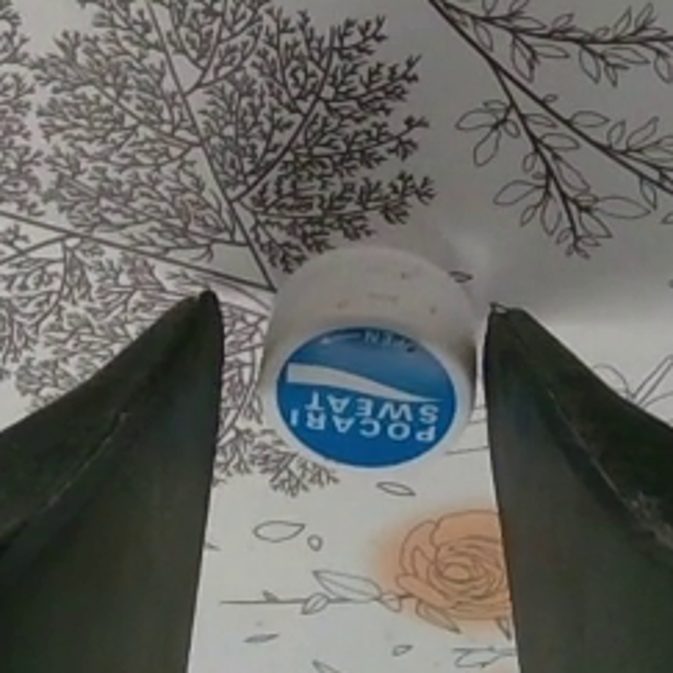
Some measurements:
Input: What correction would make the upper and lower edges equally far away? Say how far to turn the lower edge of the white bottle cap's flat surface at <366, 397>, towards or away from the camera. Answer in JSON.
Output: {"turn": "towards", "degrees": 34}
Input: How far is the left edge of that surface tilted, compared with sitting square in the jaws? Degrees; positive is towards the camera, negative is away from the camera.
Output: -2
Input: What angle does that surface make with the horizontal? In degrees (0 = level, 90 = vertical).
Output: 7°
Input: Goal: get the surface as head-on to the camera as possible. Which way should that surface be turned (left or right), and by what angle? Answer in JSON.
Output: {"turn": "right", "degrees": 3}
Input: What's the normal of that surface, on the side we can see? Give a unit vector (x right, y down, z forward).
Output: x=-0.07, y=0.51, z=-0.86
